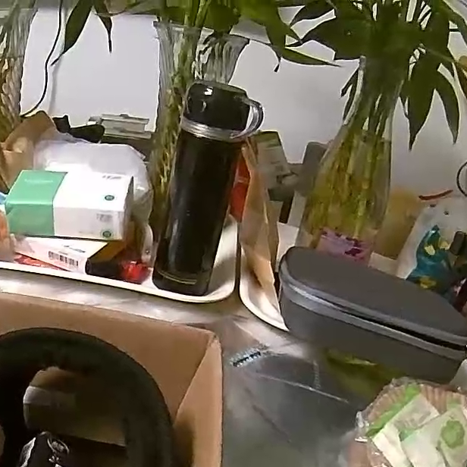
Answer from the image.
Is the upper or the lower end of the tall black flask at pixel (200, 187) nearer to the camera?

the upper end

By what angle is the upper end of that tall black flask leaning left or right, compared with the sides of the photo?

right by 13 deg

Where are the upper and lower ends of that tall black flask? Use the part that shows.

(224, 84) and (175, 292)

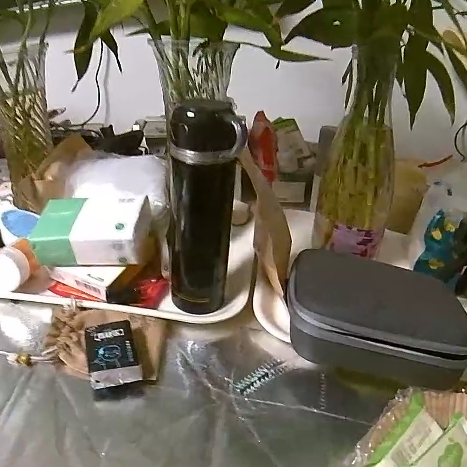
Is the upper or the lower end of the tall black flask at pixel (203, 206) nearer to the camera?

the upper end

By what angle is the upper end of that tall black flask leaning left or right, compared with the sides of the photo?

right by 4 deg

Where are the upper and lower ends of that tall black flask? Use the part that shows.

(209, 100) and (195, 313)

